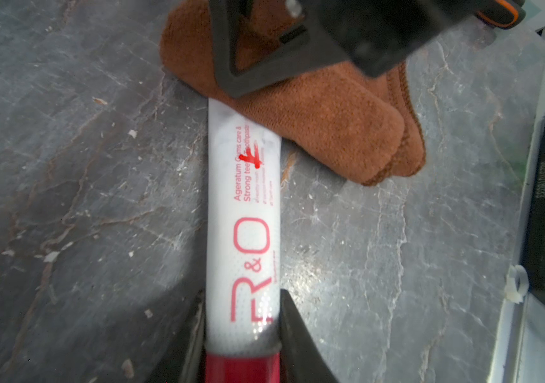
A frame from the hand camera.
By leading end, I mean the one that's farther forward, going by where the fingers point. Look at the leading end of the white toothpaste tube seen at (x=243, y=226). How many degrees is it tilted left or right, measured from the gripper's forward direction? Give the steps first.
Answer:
Ends: upper (x=244, y=97); lower (x=243, y=382)
Axis, lower to upper (right, down, forward): x=-0.06, y=-0.89, z=0.44
Fingers: x=-0.13, y=-0.47, z=0.87
Result: right by 1°
